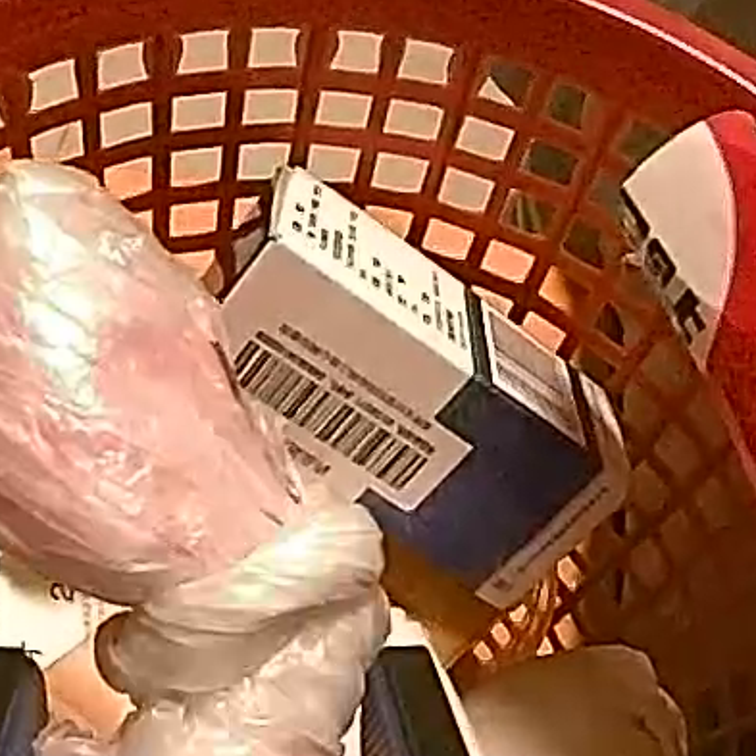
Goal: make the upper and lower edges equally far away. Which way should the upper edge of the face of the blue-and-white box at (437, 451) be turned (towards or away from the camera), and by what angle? turn it 30° away from the camera
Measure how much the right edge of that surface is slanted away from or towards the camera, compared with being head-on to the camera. 6° away
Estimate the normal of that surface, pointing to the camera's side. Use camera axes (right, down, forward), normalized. (0.05, 0.44, -0.90)
